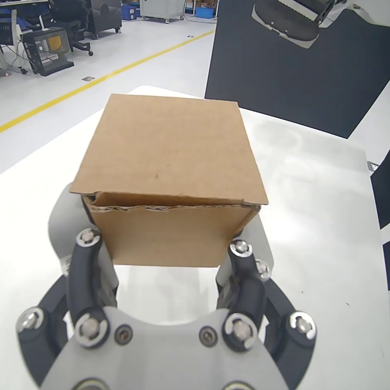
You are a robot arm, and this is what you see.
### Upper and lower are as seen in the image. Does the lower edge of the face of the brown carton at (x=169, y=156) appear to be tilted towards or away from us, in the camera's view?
Towards us

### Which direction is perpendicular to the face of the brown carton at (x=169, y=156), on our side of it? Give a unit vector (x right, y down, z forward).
[0.15, -0.59, -0.80]

